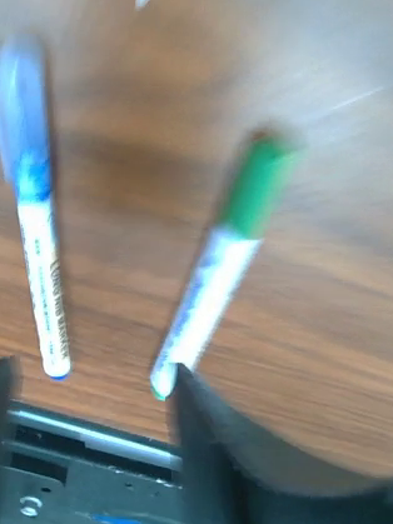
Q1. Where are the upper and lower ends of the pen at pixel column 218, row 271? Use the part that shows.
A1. column 279, row 136 and column 160, row 398

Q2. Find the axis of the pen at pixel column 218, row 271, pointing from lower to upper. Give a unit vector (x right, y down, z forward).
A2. [0.31, -0.77, -0.56]

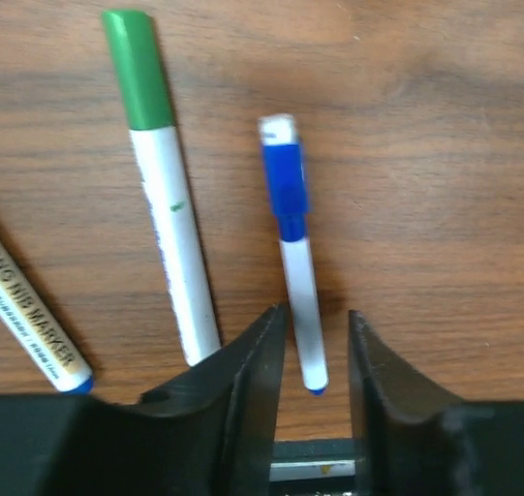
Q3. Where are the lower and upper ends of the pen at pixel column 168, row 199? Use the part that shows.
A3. column 204, row 361 and column 127, row 9

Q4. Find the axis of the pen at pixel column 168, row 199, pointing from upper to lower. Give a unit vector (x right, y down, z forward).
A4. [0.12, 0.92, 0.38]

